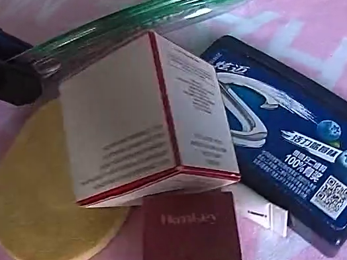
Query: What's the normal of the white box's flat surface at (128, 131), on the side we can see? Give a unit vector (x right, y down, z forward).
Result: x=-0.41, y=-0.31, z=-0.86
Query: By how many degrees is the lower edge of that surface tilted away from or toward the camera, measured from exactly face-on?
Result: Toward the camera by 20°.
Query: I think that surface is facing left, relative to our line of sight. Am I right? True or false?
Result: True.
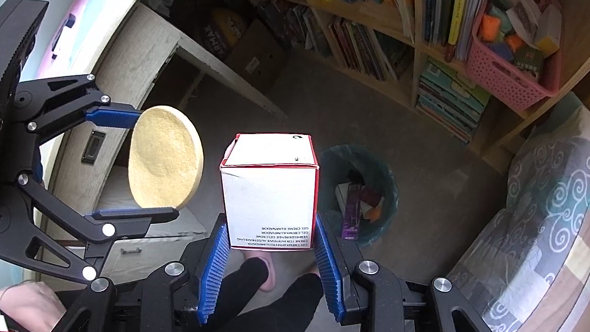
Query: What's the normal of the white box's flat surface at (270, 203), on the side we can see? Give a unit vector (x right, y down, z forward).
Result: x=0.03, y=0.41, z=-0.91
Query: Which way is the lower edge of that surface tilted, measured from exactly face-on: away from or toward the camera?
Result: Away from the camera.
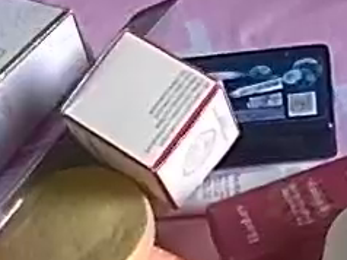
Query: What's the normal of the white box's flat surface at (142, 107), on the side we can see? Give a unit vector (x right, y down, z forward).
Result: x=-0.20, y=-0.40, z=-0.90
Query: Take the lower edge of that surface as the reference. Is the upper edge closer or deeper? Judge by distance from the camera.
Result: Deeper.
